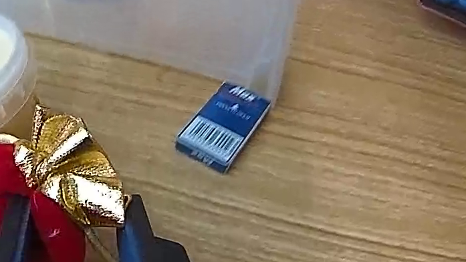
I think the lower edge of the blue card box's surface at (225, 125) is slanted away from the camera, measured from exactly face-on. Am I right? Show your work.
Normal (right, down, forward): [0.14, -0.66, -0.73]
Result: No.

